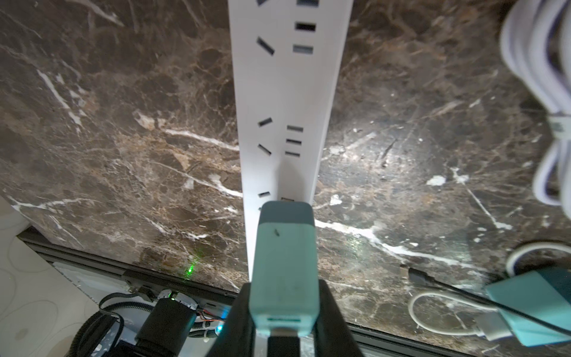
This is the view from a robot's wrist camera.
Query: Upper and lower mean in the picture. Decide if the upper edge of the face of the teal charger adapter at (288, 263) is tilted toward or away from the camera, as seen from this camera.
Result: away
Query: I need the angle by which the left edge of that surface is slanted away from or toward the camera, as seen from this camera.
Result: toward by 2 degrees
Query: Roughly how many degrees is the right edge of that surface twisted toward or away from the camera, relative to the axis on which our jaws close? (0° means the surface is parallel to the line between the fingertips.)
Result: away by 1 degree
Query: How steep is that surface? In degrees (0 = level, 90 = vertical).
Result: 81 degrees
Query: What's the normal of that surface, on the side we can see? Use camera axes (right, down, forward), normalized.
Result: x=0.03, y=-0.68, z=-0.73
